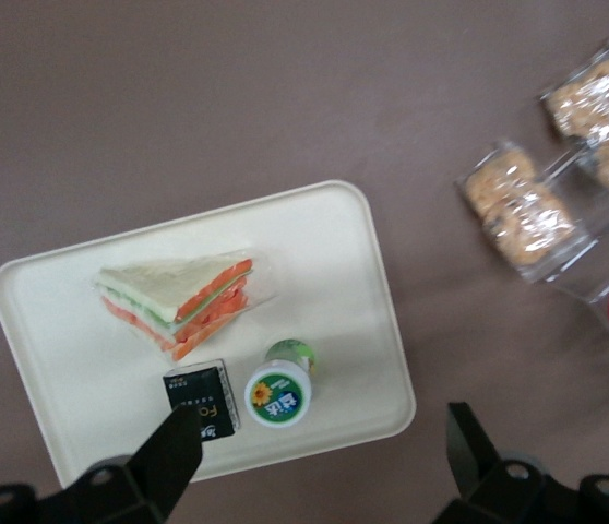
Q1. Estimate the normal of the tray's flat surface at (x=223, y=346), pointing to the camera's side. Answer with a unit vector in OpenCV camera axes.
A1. [-0.11, 0.13, -0.99]

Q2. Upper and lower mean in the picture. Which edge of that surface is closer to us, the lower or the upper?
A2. The upper edge.

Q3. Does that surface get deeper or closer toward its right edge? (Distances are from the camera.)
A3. Closer.

